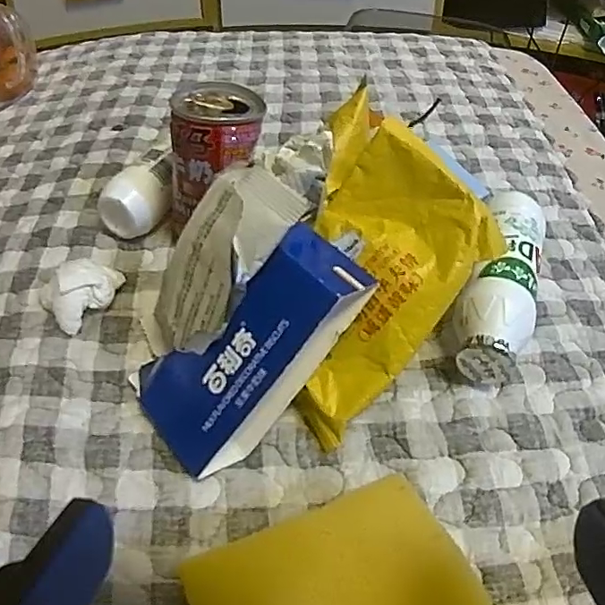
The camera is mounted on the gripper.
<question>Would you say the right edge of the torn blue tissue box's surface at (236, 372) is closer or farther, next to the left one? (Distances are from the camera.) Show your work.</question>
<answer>Normal (right, down, forward): [-0.39, -0.09, -0.91]
Result: closer</answer>
